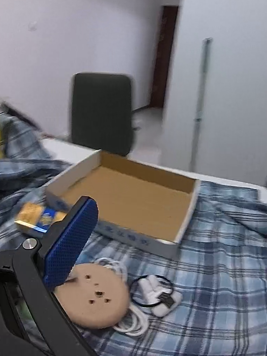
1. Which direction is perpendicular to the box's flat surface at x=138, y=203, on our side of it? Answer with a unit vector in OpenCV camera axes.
[0.06, -0.83, -0.55]
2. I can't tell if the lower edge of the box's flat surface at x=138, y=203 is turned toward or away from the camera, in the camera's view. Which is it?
toward
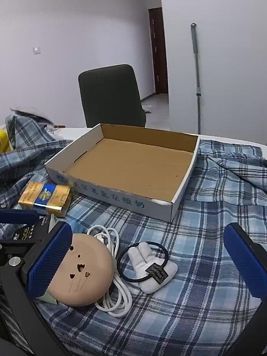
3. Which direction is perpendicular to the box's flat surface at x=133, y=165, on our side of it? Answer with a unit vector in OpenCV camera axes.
[-0.11, -0.76, -0.64]
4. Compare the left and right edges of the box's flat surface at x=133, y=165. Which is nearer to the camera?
right
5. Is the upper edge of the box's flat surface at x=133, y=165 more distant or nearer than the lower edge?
more distant
